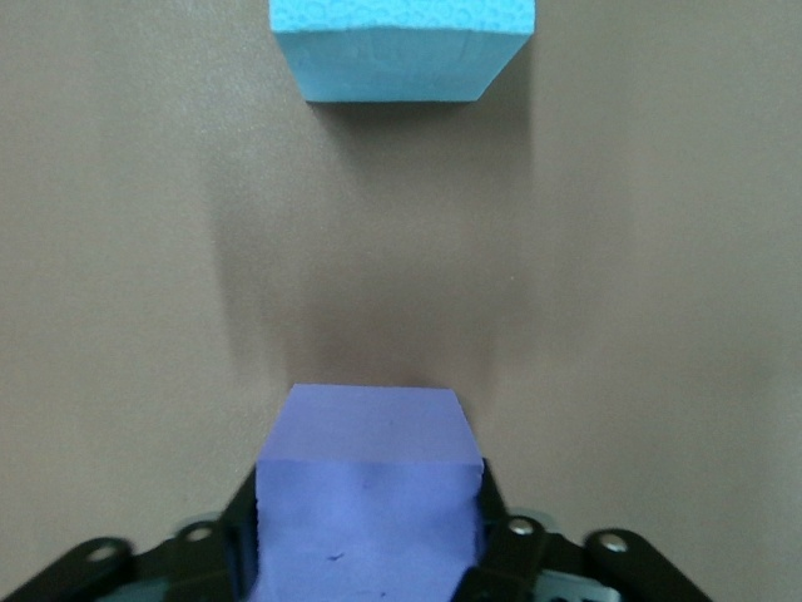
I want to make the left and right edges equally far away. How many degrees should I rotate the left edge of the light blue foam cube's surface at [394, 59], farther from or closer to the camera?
turn it farther from the camera by 3 degrees

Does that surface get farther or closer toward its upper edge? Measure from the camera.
closer

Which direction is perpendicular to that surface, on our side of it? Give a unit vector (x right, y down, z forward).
x=0.02, y=0.99, z=0.13

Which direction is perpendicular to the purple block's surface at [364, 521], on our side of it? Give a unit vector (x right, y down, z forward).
x=0.05, y=0.07, z=-1.00

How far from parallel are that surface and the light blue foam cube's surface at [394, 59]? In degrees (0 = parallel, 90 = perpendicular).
87 degrees

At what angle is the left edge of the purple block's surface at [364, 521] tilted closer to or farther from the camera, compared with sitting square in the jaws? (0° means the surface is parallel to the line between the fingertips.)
closer to the camera by 3 degrees

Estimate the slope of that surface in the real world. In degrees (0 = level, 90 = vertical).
6 degrees

